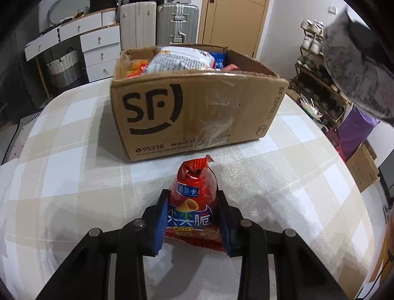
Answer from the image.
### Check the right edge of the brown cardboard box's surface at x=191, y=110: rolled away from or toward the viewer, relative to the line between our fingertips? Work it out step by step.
Normal (right, down, forward): [0.30, 0.73, -0.61]
Line between the fingertips: [1.00, 0.01, 0.04]
Result: away from the viewer

